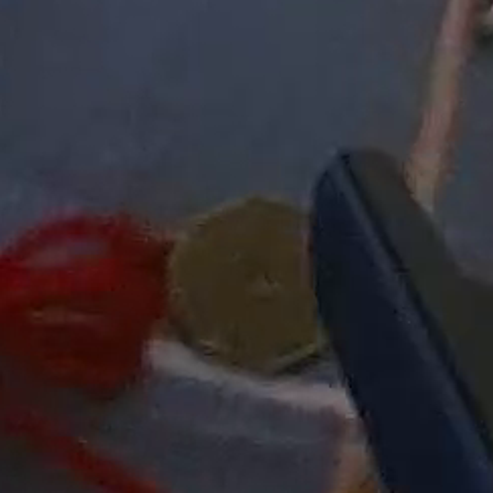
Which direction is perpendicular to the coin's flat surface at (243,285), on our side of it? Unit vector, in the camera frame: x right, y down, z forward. x=0.12, y=-0.47, z=-0.87
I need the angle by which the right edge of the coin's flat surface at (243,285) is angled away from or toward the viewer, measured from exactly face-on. away from the viewer by 7°
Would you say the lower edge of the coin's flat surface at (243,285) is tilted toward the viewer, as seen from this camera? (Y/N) Y
